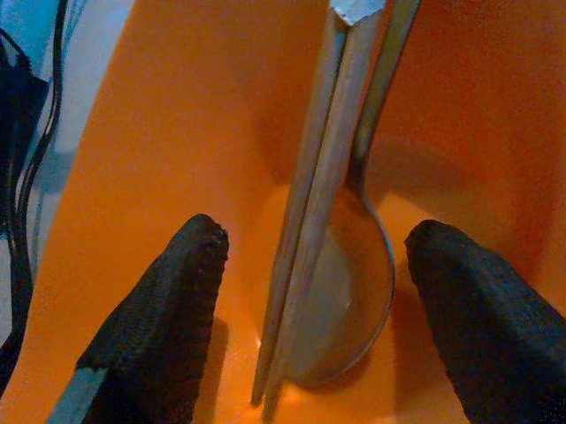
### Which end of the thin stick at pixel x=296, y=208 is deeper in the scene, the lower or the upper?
The lower end

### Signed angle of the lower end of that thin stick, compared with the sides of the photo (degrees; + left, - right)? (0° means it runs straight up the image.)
12

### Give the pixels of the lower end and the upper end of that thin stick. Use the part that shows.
x=254, y=404 and x=339, y=11

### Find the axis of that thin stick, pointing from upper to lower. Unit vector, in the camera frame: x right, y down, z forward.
(-0.18, 0.89, 0.43)

